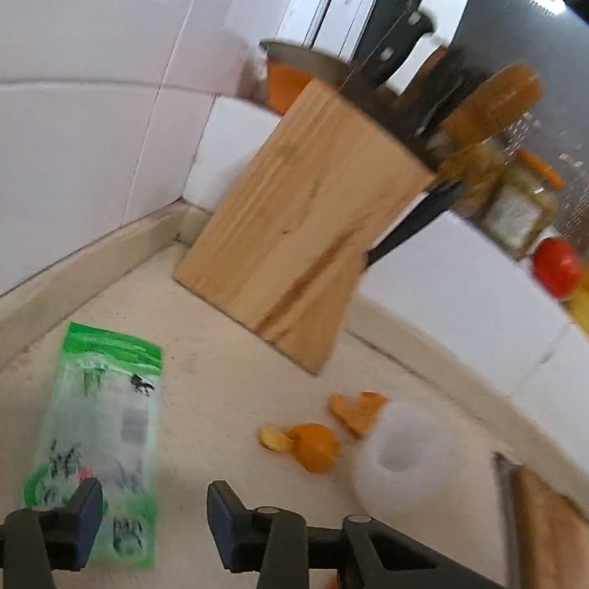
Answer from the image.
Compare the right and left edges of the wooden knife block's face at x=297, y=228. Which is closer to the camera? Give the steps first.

Normal (right, down, forward): (-0.33, 0.30, -0.90)
Result: the right edge

